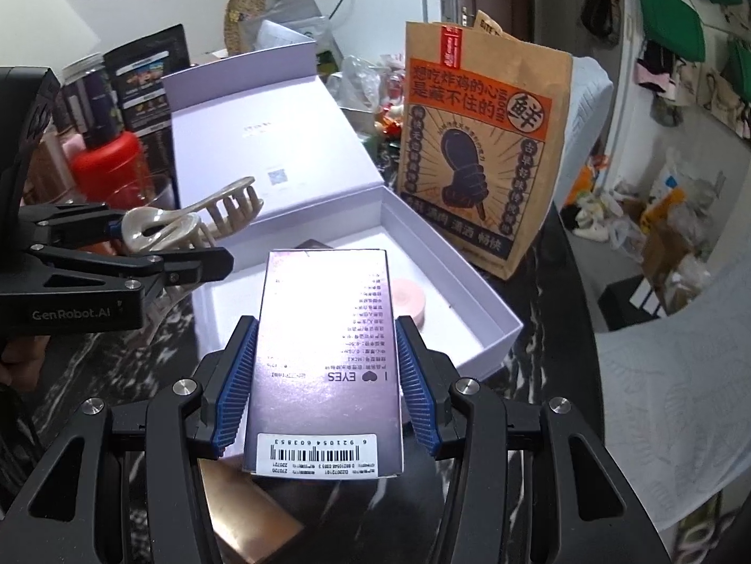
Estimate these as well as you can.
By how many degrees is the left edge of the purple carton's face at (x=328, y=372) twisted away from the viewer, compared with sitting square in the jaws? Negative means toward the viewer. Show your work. Normal (right, down, forward): (0.08, -0.52, -0.85)
Line between the fingertips: (0.99, -0.01, 0.15)
Result: 3
